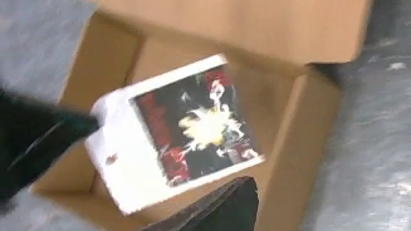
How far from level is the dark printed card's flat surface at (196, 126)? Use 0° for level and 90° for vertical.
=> 26 degrees.
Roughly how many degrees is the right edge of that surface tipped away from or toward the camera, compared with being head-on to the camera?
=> 20 degrees toward the camera.
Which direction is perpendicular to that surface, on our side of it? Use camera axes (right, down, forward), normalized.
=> [-0.32, 0.03, -0.95]
